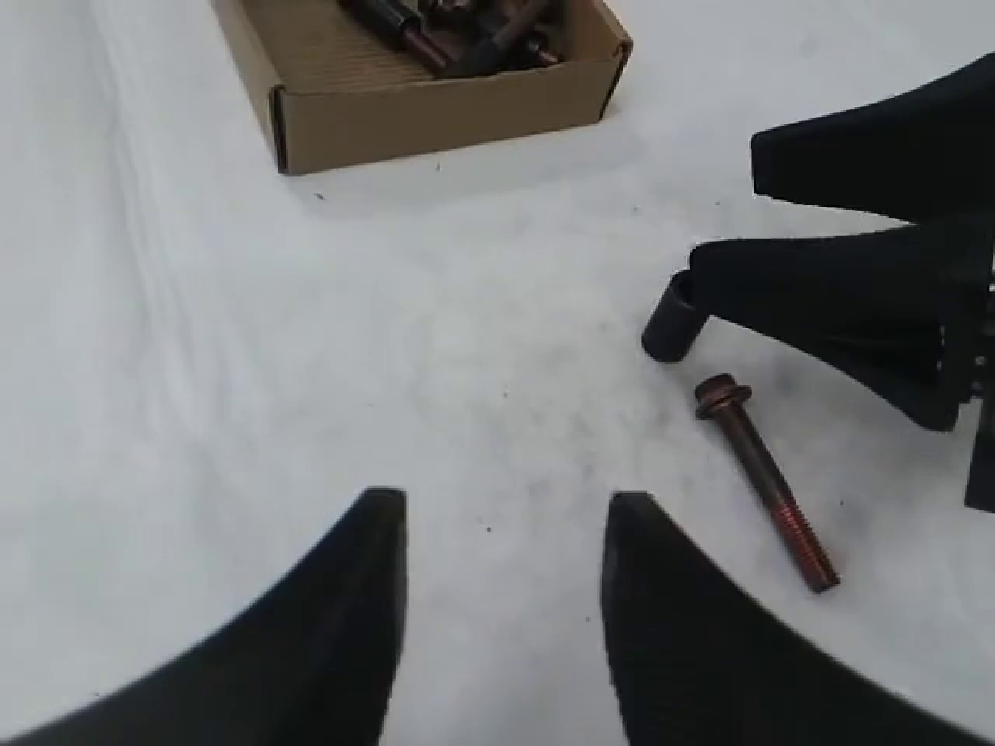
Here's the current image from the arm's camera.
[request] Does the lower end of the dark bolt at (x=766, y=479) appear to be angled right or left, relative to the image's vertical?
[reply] Right
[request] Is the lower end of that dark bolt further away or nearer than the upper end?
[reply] Nearer
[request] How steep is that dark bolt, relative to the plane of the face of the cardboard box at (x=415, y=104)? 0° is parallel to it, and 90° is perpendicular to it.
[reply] 85 degrees
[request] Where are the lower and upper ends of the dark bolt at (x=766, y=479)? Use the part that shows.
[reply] (x=826, y=589) and (x=711, y=379)
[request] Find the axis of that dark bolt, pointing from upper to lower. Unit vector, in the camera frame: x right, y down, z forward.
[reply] (0.33, 0.85, -0.41)
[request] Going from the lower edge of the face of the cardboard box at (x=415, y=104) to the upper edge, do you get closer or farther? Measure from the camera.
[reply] Closer
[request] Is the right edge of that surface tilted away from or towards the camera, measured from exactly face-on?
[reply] Away from the camera
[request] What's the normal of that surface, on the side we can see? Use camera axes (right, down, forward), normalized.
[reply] (0.41, 0.80, -0.44)
